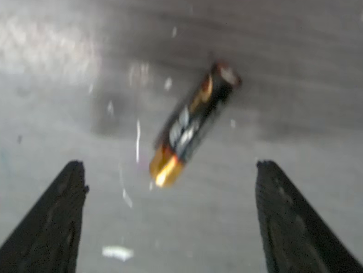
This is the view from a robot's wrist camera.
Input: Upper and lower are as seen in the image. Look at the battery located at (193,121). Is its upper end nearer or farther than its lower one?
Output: nearer
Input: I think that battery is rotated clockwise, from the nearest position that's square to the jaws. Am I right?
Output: yes
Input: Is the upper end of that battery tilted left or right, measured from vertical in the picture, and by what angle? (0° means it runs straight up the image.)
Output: right by 34°
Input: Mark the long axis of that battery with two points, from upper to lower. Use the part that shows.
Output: (229,66) and (153,182)
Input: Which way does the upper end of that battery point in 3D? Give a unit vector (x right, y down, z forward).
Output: [0.49, -0.64, -0.59]
